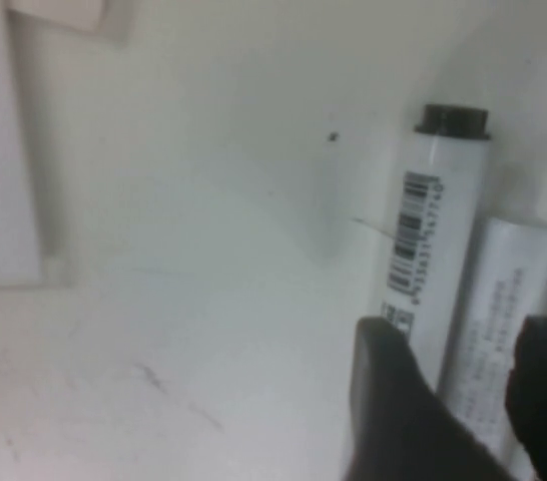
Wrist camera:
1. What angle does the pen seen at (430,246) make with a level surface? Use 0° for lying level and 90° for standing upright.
0 deg.
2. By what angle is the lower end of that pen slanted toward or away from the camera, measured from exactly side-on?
Away by 17 deg.
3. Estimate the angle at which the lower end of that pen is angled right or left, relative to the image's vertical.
Left by 9 deg.
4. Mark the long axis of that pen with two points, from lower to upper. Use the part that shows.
(409,384) and (452,104)
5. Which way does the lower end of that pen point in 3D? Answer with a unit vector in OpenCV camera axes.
x=-0.07, y=0.96, z=0.29
